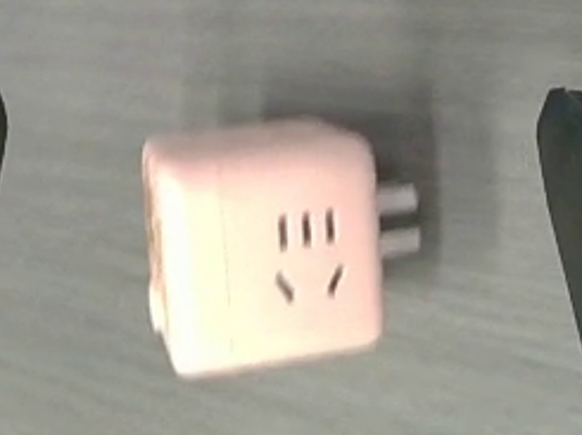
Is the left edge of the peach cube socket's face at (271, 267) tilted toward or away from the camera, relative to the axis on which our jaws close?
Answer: toward
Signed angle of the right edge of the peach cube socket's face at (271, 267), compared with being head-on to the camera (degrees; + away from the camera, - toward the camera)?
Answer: 15
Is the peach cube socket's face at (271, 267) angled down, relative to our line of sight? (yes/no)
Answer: yes
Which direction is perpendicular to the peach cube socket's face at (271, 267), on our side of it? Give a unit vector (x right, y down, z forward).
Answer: x=0.26, y=0.23, z=-0.94
